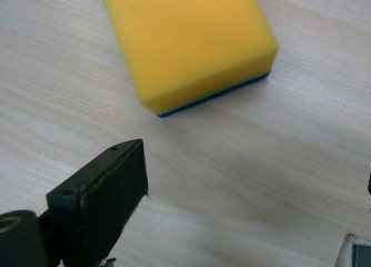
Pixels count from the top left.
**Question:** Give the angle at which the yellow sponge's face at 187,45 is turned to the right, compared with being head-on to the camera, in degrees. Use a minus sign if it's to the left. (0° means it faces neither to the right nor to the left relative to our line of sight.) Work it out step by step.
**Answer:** Normal (right, down, forward): [-0.18, -0.15, -0.97]
Result: -11

